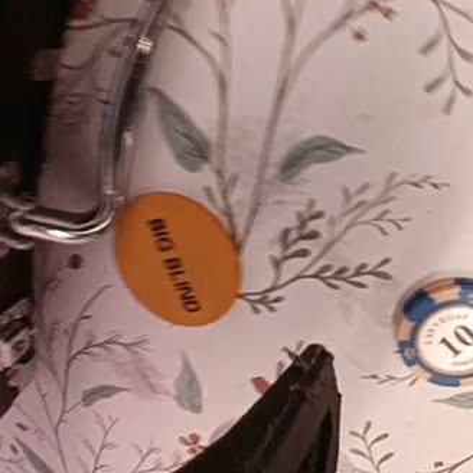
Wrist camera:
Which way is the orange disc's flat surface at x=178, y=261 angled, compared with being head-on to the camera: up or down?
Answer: Down.
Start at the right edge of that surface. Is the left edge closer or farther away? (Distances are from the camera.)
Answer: Farther away.
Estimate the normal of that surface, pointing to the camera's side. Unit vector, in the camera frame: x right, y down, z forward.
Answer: x=-0.29, y=0.38, z=-0.88
